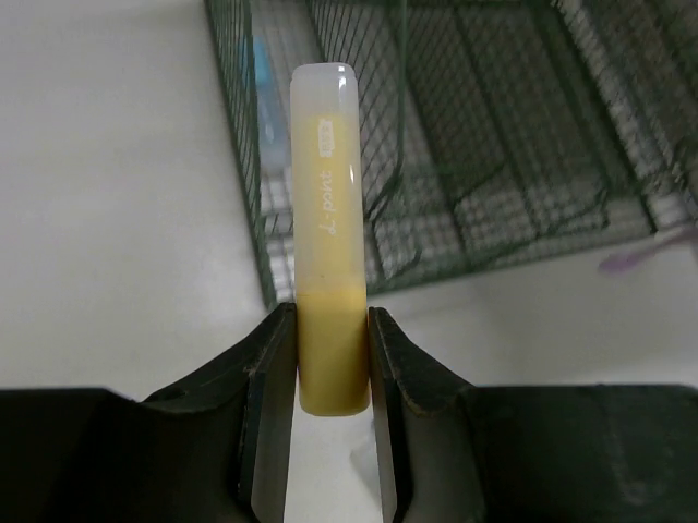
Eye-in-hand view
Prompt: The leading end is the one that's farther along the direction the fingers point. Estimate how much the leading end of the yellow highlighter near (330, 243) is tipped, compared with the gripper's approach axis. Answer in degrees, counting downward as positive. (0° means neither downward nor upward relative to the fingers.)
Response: -34

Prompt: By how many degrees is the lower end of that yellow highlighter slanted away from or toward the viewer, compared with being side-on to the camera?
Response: Toward by 10°.

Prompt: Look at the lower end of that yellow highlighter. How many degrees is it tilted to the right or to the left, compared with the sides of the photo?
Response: Right by 2°.

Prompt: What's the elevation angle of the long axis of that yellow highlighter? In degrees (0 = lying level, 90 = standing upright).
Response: 11°.

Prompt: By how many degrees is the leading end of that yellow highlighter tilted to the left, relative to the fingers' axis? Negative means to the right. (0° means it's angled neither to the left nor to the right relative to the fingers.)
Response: 2

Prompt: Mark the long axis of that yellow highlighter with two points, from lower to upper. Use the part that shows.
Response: (335, 415) and (325, 63)

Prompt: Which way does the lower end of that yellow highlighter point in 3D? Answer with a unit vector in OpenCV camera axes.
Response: (0.03, 0.99, -0.11)

